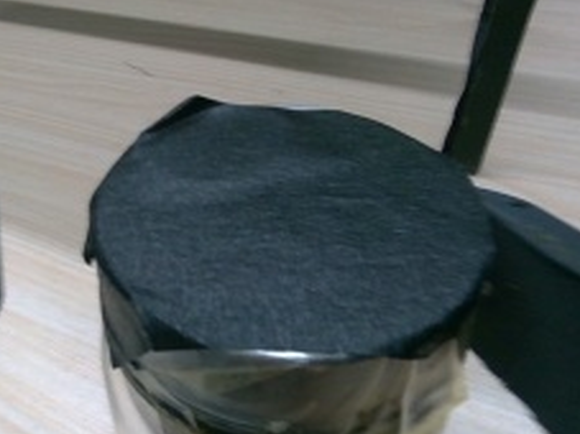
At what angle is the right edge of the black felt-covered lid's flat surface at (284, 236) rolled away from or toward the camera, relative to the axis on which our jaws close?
4 degrees toward the camera
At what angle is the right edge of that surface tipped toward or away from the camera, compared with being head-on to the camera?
6 degrees away from the camera
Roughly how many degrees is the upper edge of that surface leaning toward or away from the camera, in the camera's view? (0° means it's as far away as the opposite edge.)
46 degrees away from the camera
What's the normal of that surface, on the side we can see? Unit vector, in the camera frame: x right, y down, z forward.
(0.08, -0.74, -0.67)
